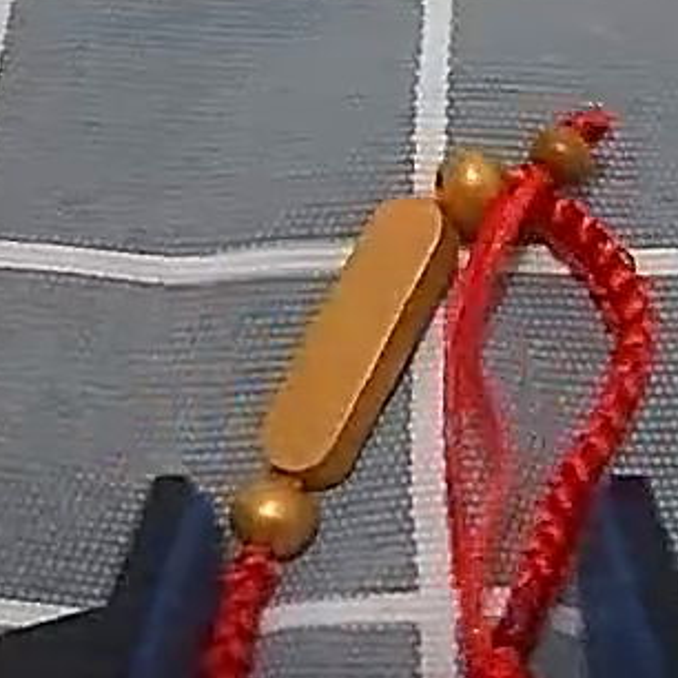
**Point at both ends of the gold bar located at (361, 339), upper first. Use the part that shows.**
(434, 199) and (287, 479)

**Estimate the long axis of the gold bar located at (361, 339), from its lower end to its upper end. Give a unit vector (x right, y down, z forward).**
(0.44, -0.83, 0.35)

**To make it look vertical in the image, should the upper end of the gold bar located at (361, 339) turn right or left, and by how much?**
turn it left by 28°

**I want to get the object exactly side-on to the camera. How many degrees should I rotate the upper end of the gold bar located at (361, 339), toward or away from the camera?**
turn it toward the camera by 21°

